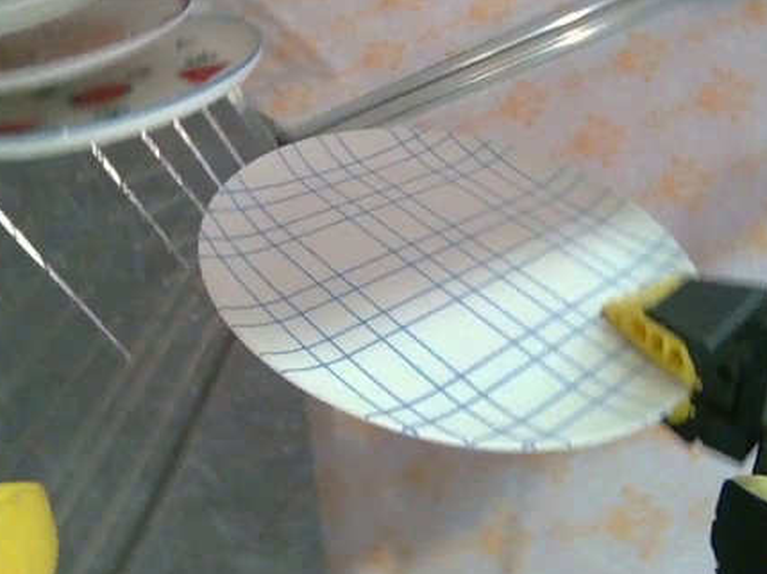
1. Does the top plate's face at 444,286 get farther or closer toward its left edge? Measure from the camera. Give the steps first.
Normal (right, down, forward): x=0.13, y=-0.77, z=-0.62
Result: Closer.
